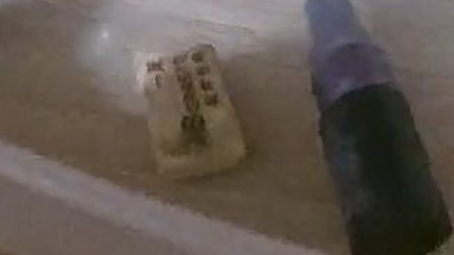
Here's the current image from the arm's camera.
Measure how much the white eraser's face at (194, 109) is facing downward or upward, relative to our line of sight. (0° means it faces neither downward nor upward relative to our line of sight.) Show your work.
Normal (right, down, forward): (-0.02, -0.48, -0.88)
Result: 30 deg up
